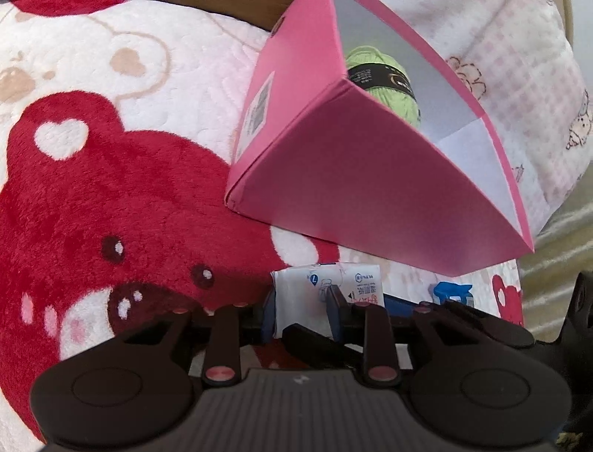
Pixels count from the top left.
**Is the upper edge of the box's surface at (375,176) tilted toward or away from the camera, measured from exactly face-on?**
Toward the camera.

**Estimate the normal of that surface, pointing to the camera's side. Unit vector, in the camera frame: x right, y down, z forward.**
[-0.06, 0.91, -0.41]

